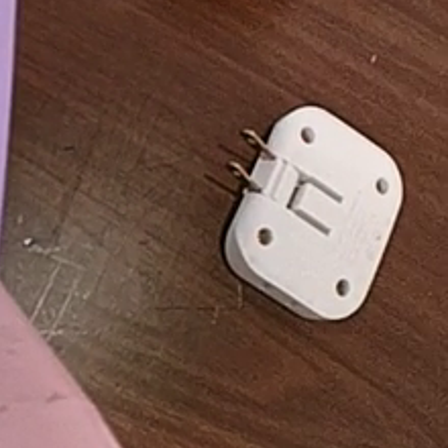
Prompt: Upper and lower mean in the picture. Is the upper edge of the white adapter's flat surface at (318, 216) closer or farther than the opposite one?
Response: Farther

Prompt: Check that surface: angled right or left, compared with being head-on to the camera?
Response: Right

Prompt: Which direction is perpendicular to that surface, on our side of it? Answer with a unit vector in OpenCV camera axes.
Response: (0.34, -0.13, -0.93)

